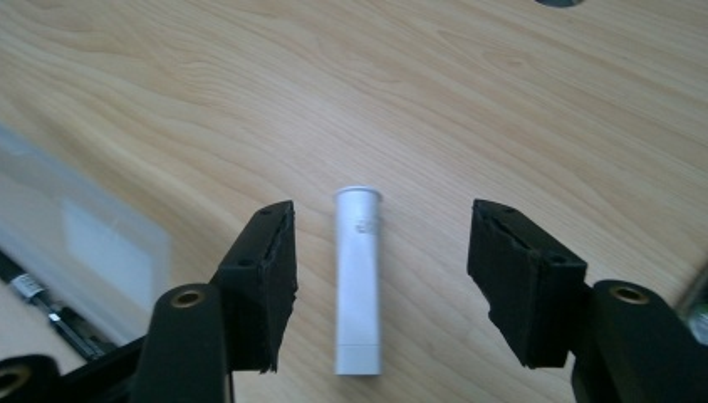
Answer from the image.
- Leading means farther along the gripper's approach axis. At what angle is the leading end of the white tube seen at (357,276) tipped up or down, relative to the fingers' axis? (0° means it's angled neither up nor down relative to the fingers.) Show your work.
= Ends: upper (358,187); lower (356,375)
Axis, lower to upper (right, down, forward): x=0.01, y=-0.91, z=0.41
Fingers: x=-0.01, y=-0.29, z=0.96
Result: up by 49 degrees
